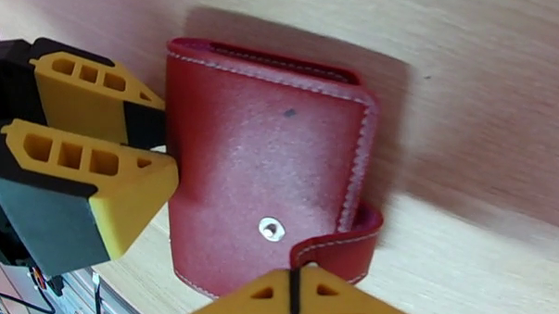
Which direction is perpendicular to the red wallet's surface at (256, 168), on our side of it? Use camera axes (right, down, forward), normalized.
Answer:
(-0.45, 0.35, -0.82)
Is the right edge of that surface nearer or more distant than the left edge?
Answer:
Nearer
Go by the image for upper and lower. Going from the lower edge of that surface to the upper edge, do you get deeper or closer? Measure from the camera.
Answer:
Closer
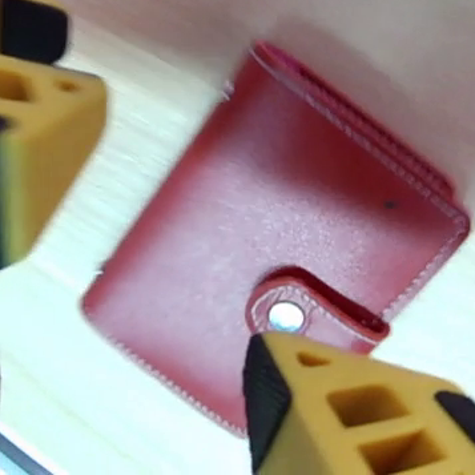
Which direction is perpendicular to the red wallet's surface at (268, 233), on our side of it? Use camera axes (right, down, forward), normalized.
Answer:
(-0.32, 0.32, -0.89)
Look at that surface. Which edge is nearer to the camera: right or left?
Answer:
Right
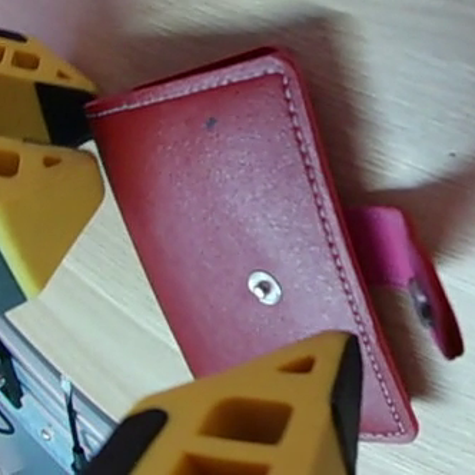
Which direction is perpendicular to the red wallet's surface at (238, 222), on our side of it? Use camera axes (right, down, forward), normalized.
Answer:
(-0.58, 0.43, -0.69)
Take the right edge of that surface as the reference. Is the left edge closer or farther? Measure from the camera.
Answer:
Farther
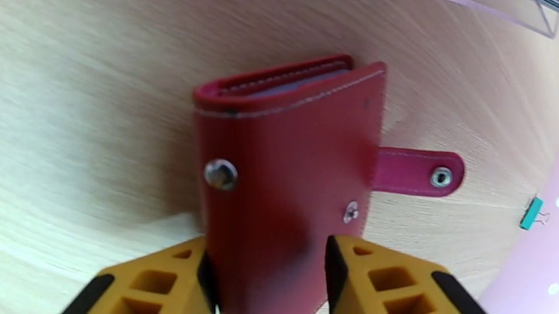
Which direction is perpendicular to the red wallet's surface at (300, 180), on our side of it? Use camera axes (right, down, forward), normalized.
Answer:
(0.76, 0.28, -0.58)
